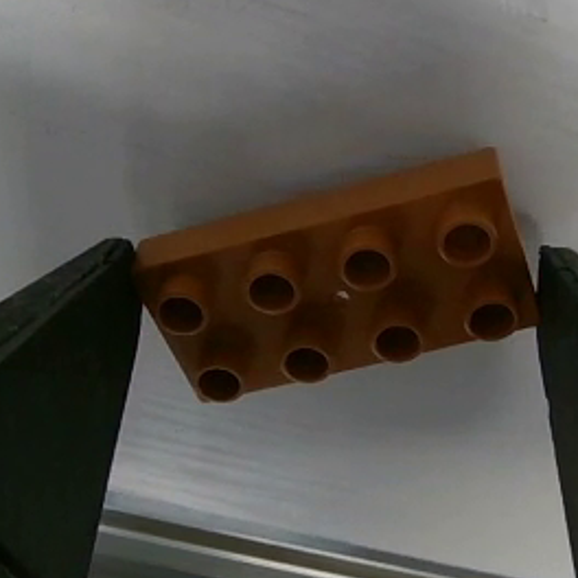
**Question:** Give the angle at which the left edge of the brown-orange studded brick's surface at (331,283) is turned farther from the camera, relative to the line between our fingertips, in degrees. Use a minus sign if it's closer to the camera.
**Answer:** 1

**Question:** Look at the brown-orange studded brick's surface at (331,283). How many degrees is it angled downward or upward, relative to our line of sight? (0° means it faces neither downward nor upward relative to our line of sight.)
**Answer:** 31° downward

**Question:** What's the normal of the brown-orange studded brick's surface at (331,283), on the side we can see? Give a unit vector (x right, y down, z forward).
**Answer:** (-0.11, 0.53, -0.84)

